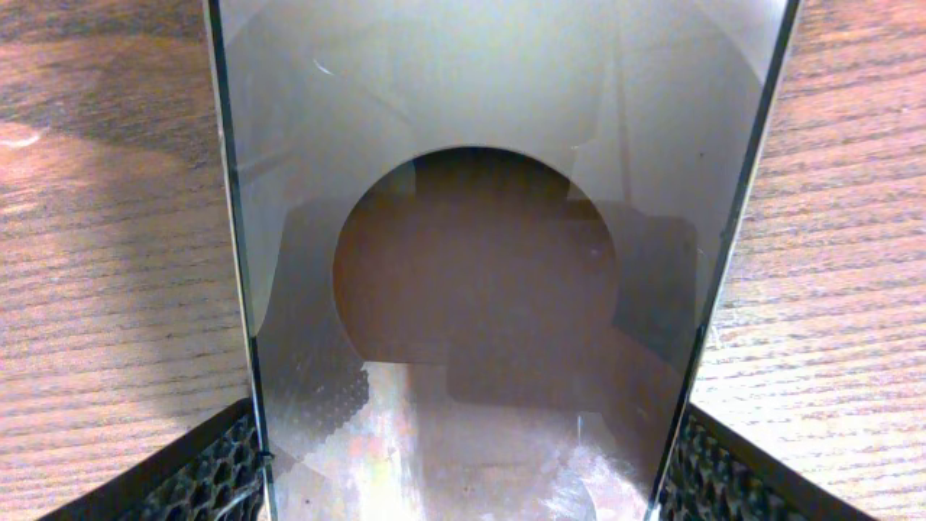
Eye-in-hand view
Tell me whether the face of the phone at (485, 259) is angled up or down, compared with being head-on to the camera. down
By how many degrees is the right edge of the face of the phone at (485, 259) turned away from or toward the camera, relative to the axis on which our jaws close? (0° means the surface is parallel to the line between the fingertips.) 0 deg
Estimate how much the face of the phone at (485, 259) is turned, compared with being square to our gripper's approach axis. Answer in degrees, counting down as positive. -8
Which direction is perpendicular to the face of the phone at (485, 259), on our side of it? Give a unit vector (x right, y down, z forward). (-0.01, 0.32, -0.95)
